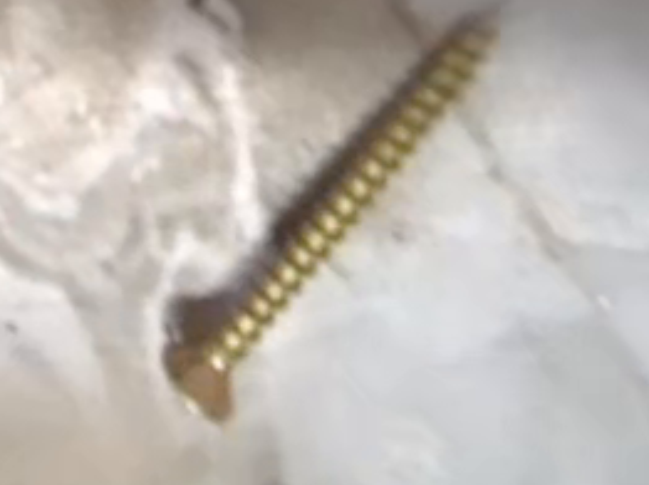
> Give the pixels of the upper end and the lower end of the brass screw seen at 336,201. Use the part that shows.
490,16 and 179,391
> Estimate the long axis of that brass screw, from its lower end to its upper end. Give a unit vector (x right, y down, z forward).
[0.63, -0.68, -0.38]
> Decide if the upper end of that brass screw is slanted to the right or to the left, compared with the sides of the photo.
to the right
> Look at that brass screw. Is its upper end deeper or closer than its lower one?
closer
